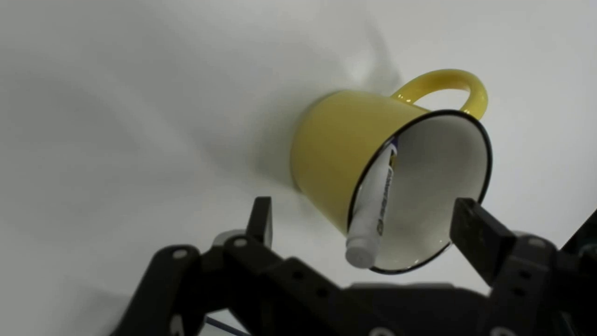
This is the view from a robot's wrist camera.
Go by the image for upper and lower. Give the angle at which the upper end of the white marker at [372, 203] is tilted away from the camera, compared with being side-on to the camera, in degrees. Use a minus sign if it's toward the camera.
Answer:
51
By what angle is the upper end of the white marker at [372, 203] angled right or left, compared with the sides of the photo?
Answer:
14 degrees right
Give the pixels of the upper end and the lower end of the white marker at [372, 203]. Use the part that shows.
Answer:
[387, 141] and [356, 267]
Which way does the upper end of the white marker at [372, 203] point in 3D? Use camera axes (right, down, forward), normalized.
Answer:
(0.32, -0.56, 0.76)
